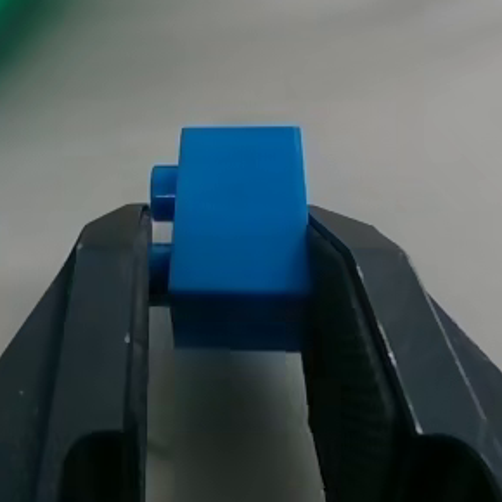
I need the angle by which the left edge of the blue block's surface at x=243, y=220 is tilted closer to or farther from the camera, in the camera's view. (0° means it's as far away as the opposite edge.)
Closer to the camera by 2°.

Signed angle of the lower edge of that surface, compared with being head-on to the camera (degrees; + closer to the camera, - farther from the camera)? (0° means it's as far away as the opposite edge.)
38

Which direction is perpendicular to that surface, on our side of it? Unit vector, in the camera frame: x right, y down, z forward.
(0.03, -0.59, -0.81)

